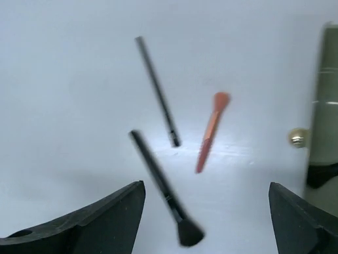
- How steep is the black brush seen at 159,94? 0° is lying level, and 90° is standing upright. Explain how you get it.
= Ends: lower 178,146; upper 138,36
Axis, upper to lower (right, down, forward): [0.32, 0.91, -0.24]
Up: [-0.39, -0.09, -0.92]
Result: 0°.
